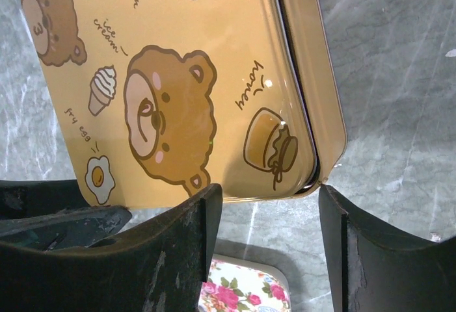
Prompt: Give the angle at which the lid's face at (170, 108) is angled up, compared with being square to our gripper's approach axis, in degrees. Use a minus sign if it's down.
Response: 34

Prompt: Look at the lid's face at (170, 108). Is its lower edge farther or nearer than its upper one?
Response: Farther.

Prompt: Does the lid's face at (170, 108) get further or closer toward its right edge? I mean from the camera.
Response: Closer.

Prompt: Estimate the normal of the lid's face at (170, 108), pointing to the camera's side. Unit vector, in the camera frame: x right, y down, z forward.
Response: (-0.56, 0.25, -0.79)

